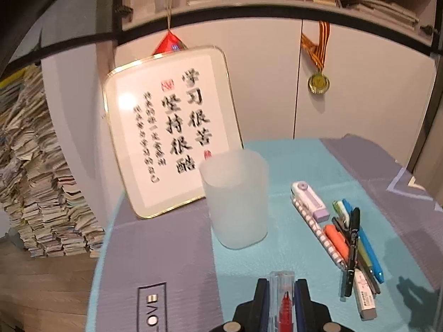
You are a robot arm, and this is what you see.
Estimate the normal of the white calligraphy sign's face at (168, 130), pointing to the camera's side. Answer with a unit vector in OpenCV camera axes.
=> x=0.22, y=0.04, z=-0.97
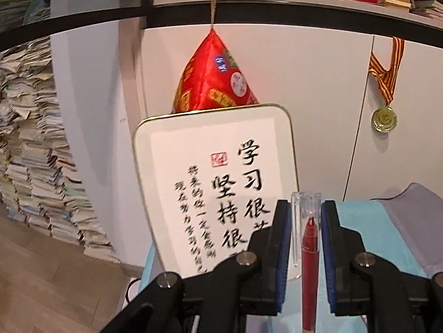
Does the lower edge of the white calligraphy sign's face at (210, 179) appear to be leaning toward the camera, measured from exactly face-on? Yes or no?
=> no
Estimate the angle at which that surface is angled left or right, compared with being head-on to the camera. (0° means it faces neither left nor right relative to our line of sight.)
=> 5 degrees right
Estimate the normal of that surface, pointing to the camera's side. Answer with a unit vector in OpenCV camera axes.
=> x=0.13, y=0.12, z=-0.98
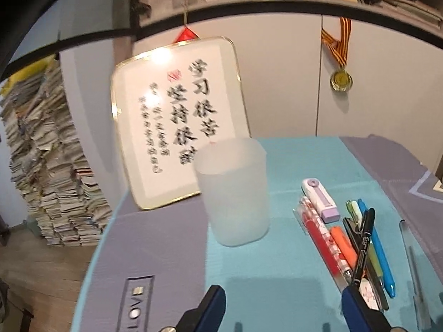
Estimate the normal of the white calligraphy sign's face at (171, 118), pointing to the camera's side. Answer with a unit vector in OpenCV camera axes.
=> x=0.09, y=0.03, z=-1.00
